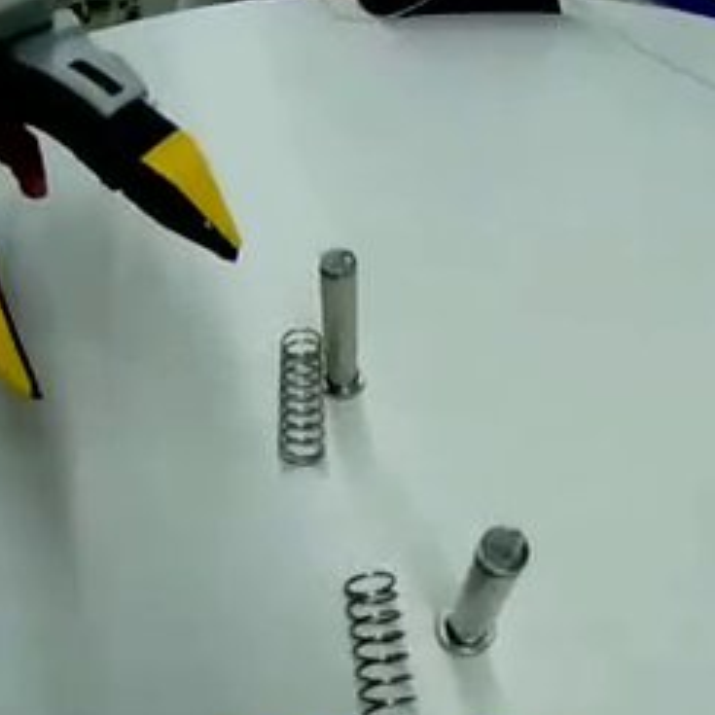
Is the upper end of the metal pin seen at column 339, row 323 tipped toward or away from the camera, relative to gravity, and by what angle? Toward by 1 degree.
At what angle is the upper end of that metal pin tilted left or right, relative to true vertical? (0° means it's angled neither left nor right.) 0 degrees.
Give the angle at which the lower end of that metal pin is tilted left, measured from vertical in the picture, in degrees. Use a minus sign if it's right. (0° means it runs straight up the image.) -2
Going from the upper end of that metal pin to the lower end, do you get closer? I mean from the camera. No.
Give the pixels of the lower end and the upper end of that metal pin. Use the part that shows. column 342, row 398 and column 337, row 249
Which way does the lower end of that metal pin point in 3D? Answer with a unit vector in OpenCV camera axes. [0.01, 0.67, 0.75]
